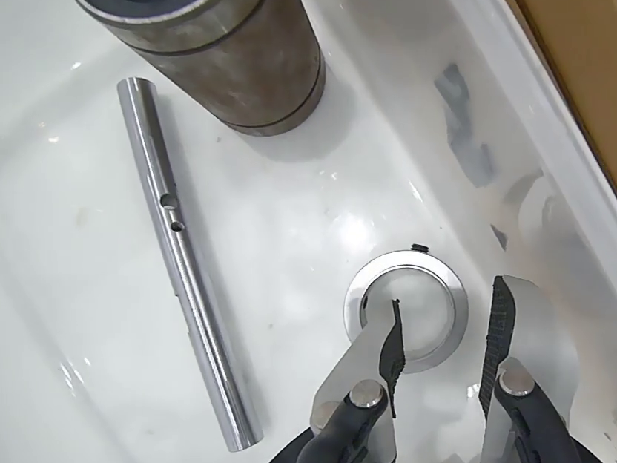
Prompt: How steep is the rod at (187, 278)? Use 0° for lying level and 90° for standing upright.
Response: 1°.

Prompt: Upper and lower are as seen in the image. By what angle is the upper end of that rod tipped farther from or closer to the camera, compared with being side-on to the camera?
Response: 10° farther from the camera.

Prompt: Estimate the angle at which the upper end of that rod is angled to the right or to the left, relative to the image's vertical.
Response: 17° to the left.

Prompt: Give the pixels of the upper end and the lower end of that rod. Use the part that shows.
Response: (131, 77) and (242, 450)

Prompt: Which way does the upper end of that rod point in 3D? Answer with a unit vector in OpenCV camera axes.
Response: x=-0.24, y=-0.95, z=0.20

